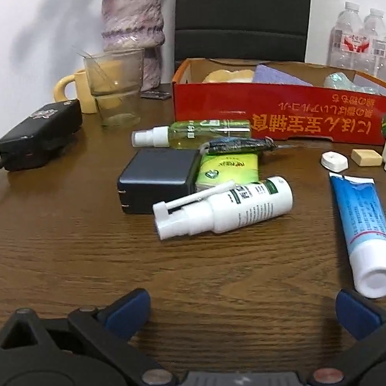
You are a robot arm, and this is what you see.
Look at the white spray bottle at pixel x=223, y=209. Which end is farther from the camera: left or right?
right
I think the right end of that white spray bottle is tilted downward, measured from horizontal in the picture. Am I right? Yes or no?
no
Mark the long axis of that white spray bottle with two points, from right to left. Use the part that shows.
x=292, y=194 and x=154, y=225
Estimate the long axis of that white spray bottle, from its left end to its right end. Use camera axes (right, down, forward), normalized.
(0.97, -0.20, 0.12)
